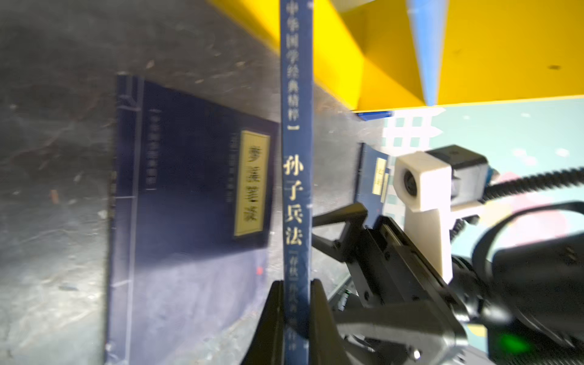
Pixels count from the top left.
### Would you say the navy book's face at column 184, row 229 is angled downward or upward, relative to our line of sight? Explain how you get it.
Normal (right, down, forward): (0.79, 0.11, -0.60)
Result: Down

